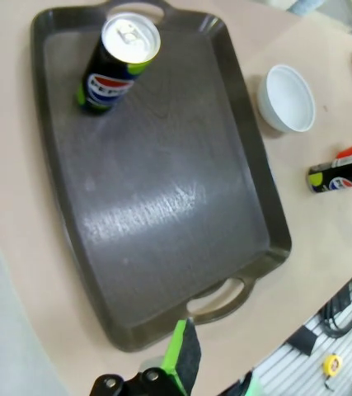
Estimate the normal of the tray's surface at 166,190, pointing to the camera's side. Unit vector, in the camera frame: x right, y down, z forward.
[0.46, -0.13, -0.88]
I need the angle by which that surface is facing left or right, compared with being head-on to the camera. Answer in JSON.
{"direction": "right", "degrees": 26}
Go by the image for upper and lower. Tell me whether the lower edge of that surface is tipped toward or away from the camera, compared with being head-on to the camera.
Toward
